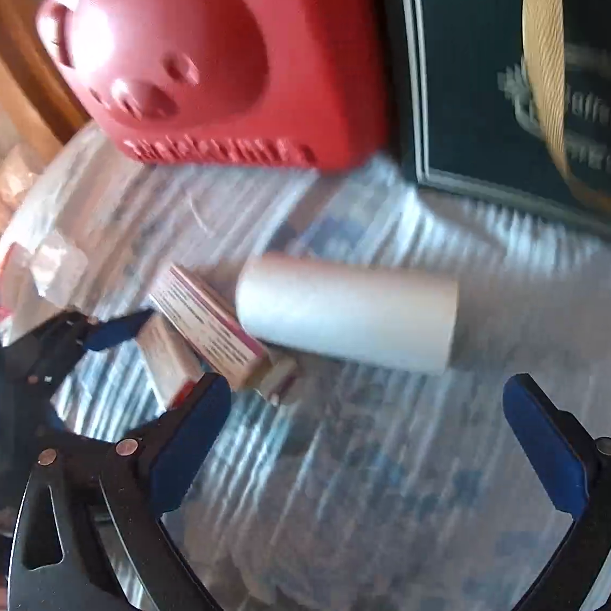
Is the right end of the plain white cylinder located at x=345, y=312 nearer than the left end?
Yes.
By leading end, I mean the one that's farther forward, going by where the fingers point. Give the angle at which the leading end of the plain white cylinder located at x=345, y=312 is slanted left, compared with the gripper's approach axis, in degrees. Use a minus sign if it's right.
74
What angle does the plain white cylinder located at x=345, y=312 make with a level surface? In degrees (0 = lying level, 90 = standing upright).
0°.
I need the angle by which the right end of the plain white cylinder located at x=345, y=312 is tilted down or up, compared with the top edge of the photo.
Down by 11°.
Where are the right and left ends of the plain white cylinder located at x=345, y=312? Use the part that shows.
x=454, y=331 and x=236, y=289
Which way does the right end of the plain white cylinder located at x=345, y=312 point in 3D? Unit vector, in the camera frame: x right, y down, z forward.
x=0.90, y=0.18, z=-0.40
